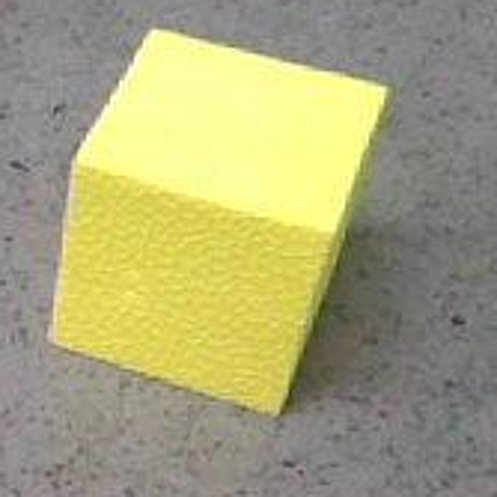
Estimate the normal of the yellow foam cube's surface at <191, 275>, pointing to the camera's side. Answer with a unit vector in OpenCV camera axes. (-0.25, 0.59, -0.77)
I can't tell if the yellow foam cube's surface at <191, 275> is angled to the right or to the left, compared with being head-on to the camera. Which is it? Left.
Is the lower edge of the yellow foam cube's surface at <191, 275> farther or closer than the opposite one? Farther.
